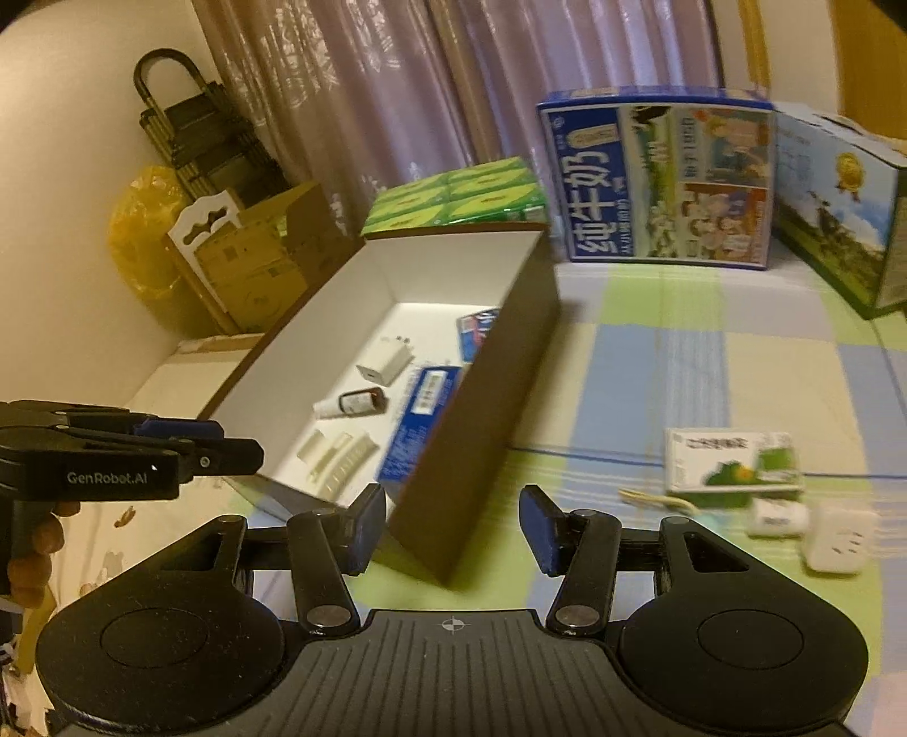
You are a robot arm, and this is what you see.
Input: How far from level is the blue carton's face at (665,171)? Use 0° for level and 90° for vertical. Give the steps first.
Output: Normal (right, down, forward): (-0.33, 0.72, -0.61)
Up: (-0.28, -0.70, -0.65)
Result: 89°
